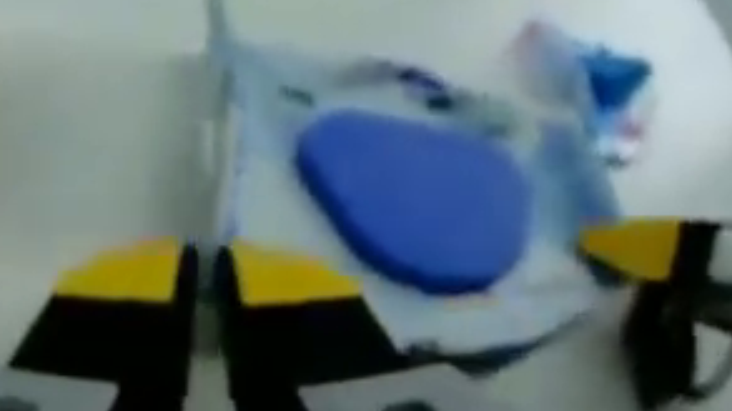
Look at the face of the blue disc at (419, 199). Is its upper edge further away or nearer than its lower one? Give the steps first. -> Normal (right, down, forward): (0.55, -0.42, -0.72)
Result: Further away
